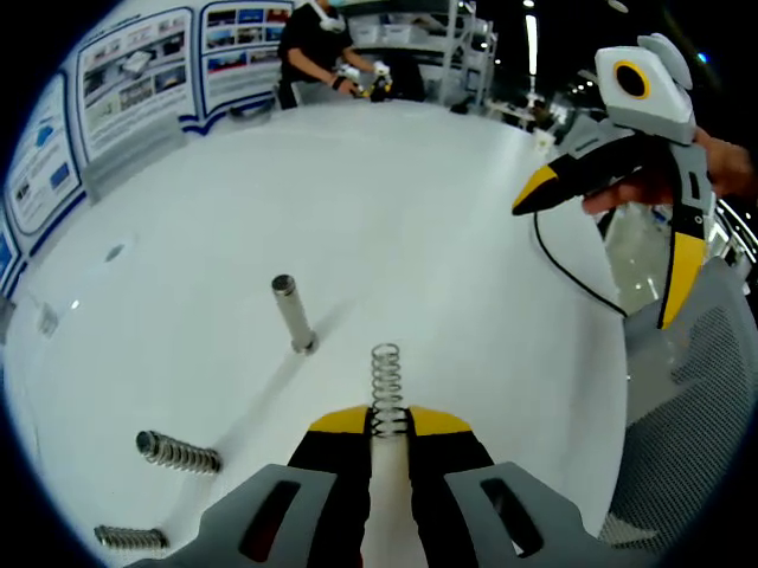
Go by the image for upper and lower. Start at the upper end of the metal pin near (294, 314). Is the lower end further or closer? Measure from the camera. further
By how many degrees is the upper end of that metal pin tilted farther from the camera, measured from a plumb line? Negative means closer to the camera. 0
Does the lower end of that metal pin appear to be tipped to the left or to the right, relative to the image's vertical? to the right
